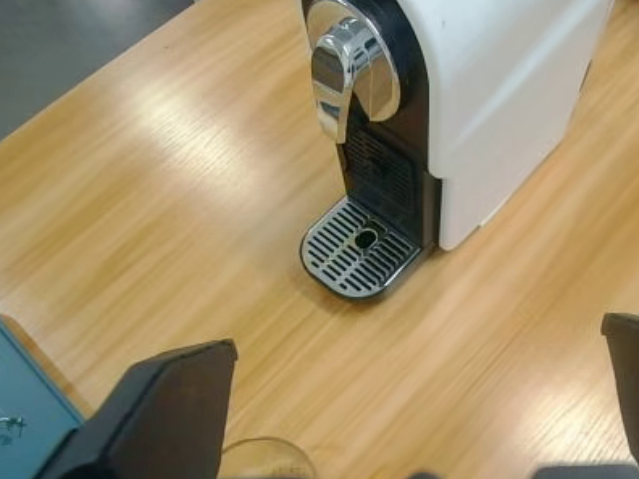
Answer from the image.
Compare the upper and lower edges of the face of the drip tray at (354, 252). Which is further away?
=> upper
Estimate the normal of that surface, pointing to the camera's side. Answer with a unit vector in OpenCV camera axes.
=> [-0.14, -0.55, -0.82]
